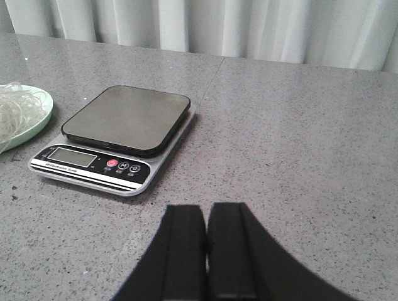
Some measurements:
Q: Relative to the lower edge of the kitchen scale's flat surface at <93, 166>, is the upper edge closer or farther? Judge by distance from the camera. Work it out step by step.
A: Normal (right, down, forward): [-0.05, -0.71, -0.70]
Result: Farther
